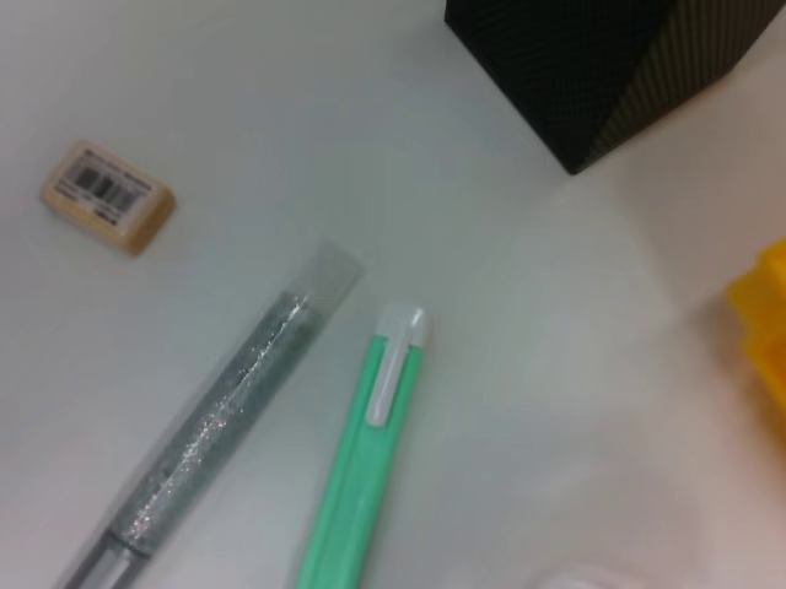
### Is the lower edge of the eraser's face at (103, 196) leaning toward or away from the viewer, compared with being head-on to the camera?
Toward.

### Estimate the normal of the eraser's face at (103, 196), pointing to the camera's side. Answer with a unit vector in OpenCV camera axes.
[0.11, -0.34, -0.94]

